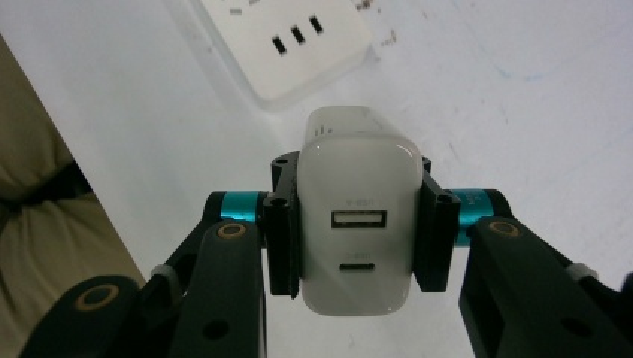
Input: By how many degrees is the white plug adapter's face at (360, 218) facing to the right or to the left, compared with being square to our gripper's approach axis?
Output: 1° to the left.
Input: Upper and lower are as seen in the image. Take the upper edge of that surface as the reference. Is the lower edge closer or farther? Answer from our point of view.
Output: Farther.
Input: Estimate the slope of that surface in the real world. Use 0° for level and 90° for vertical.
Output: 20°.
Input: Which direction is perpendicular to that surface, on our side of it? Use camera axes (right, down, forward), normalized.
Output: (-0.01, 0.28, -0.96)
